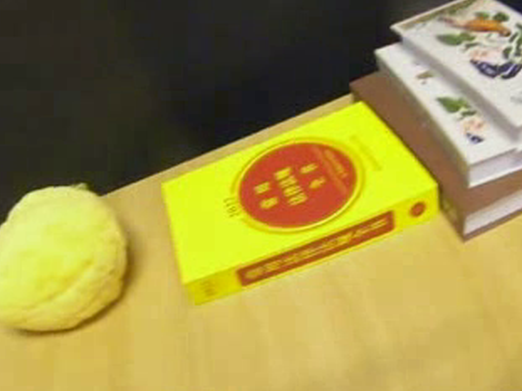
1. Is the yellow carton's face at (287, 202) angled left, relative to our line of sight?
yes
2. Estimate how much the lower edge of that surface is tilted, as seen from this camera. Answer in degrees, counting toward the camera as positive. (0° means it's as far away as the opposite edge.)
47
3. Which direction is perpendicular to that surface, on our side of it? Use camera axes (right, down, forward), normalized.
(-0.27, -0.72, -0.64)
